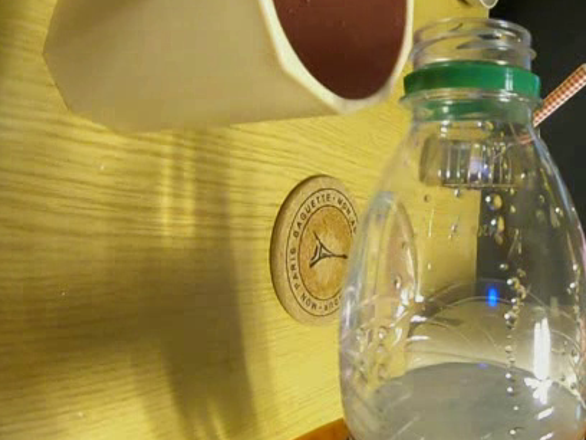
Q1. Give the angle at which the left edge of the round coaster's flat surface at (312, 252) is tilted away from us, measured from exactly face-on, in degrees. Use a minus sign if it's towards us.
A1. -51

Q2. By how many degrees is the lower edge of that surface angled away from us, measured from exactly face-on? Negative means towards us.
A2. -7

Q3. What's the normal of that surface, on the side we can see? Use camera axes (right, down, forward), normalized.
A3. (0.75, -0.12, -0.65)

